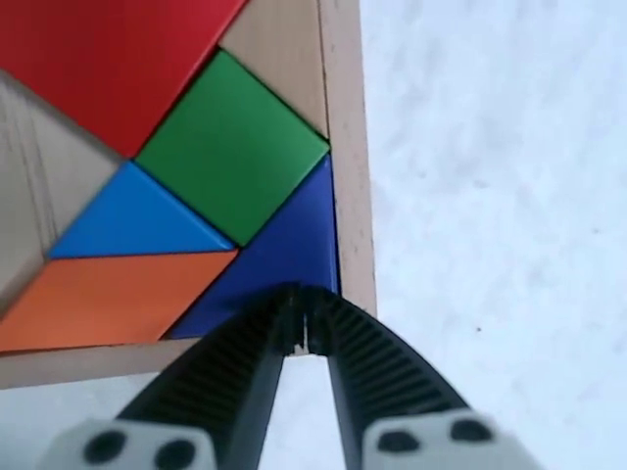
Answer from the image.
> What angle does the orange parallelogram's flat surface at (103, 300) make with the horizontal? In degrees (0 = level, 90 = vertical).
7 deg
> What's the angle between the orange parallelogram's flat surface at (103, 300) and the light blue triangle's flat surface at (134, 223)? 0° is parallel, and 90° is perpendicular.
2 deg
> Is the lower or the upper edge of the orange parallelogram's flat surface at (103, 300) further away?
Lower
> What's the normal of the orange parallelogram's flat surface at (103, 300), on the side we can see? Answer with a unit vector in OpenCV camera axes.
[0.09, 0.32, -0.94]
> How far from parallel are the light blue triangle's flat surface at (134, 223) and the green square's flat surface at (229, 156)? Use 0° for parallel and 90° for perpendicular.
1 deg
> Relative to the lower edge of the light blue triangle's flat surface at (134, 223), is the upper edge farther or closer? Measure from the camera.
Closer
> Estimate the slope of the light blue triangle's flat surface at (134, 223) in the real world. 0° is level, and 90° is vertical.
5 deg
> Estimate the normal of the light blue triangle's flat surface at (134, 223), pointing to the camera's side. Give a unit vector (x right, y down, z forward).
[0.06, 0.31, -0.95]
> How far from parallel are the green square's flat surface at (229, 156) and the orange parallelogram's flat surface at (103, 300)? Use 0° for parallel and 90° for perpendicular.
3 deg
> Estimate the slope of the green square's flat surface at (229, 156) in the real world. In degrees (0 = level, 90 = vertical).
4 deg
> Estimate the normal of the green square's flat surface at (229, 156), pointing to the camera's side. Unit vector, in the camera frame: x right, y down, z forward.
[0.06, 0.28, -0.96]
